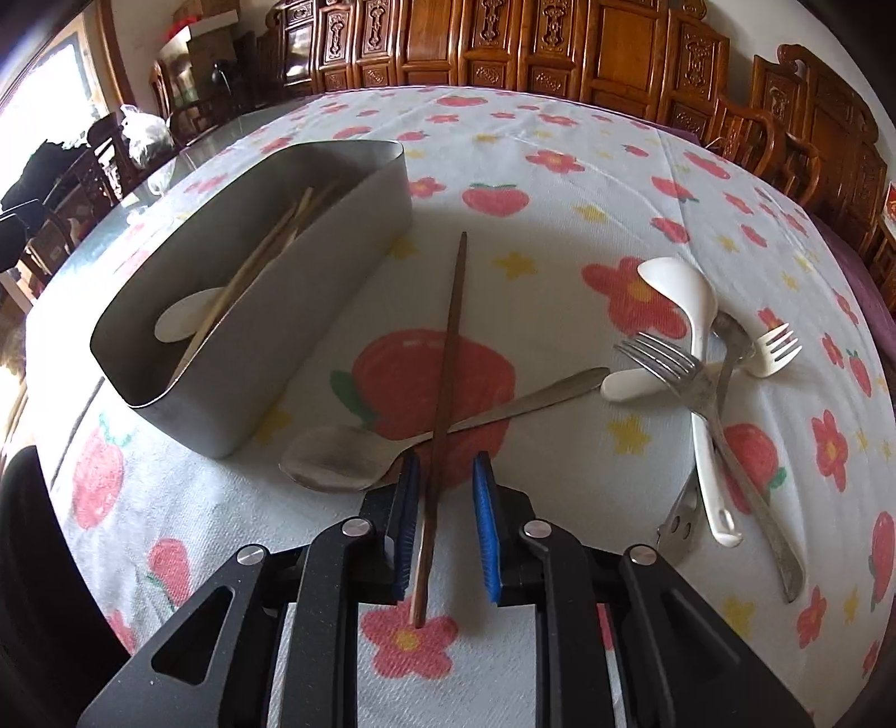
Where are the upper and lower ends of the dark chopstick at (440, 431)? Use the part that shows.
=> (464, 231) and (416, 628)
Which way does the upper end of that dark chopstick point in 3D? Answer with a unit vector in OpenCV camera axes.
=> (0.10, -0.83, 0.55)
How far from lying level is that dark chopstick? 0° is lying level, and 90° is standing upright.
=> 1°
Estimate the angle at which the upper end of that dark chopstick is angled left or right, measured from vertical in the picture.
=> 7° right
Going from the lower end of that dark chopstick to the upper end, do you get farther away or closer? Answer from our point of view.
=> farther away
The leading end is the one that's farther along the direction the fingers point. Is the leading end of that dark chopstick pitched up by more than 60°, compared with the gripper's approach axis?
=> no
